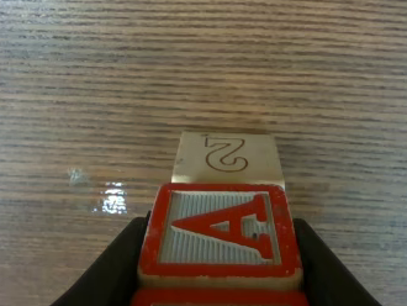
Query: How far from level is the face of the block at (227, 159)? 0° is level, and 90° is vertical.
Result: 87°
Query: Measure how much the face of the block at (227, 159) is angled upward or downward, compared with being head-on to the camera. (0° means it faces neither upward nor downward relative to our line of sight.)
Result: upward by 64°
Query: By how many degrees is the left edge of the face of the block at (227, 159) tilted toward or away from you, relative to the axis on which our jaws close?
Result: toward me by 1°
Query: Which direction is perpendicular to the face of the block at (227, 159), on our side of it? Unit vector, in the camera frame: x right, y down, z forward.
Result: (0.01, -0.91, -0.42)
